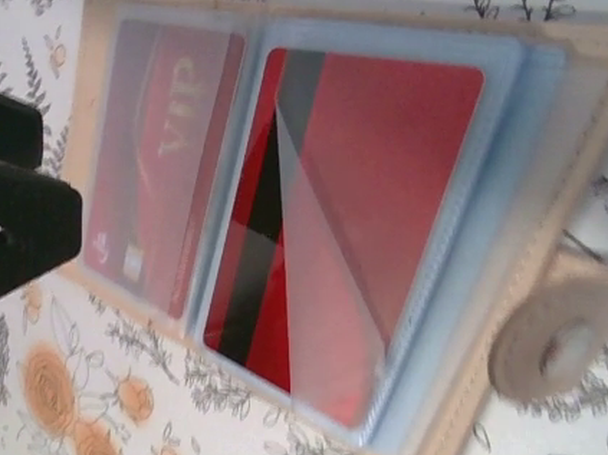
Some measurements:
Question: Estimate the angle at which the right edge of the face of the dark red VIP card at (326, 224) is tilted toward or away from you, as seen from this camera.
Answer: 32 degrees toward me

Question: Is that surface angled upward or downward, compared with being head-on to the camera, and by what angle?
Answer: 0 degrees

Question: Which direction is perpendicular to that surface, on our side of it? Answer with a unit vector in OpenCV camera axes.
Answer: (-0.56, 0.00, -0.83)

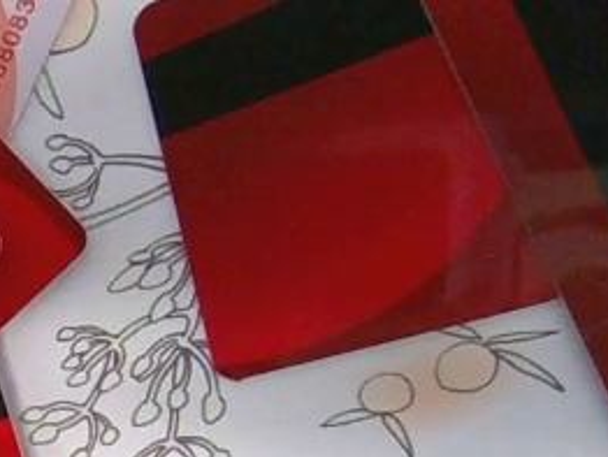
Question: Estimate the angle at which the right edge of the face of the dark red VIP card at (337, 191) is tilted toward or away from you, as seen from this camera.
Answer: 0 degrees

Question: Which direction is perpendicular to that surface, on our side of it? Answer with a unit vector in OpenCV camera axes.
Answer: (-0.02, 0.00, -1.00)

